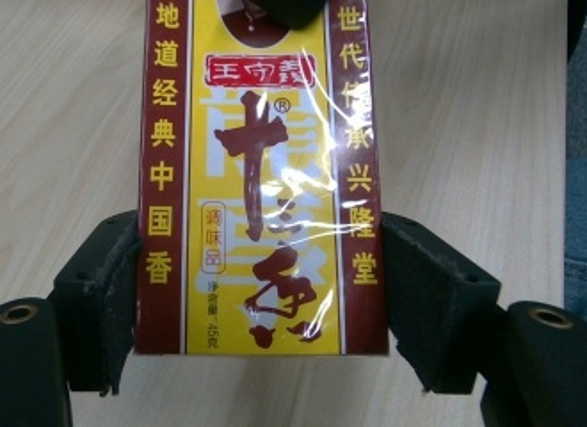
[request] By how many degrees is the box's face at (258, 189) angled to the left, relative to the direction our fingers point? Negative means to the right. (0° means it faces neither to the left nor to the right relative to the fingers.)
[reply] 1
